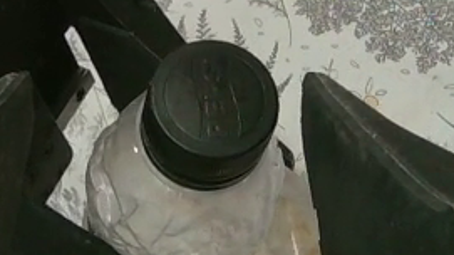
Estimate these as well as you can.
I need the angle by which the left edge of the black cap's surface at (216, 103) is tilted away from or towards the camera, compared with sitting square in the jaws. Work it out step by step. Normal (right, down, forward): [0.08, -0.34, -0.94]
Line between the fingertips: [1.00, -0.01, 0.08]
Result: towards the camera by 1°
